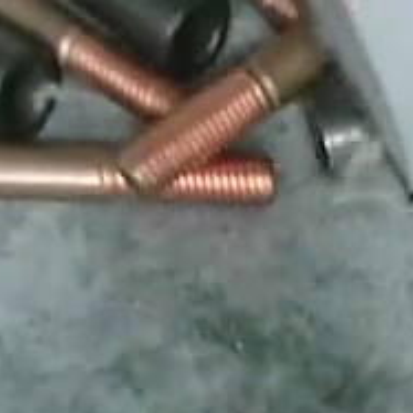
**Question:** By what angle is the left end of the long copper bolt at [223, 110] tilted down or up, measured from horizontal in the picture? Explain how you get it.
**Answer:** Ends: left [126, 177]; right [319, 44]
Result: 35° down.

